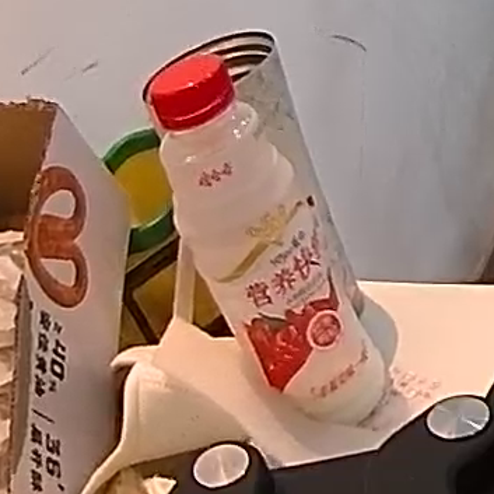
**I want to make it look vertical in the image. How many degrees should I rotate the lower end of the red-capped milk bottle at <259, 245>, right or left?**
turn it left by 27°

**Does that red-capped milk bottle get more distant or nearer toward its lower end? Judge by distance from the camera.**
more distant

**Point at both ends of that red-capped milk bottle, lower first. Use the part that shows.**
<361, 419> and <177, 61>

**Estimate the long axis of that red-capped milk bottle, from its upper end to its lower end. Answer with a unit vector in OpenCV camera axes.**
x=0.44, y=0.80, z=0.42

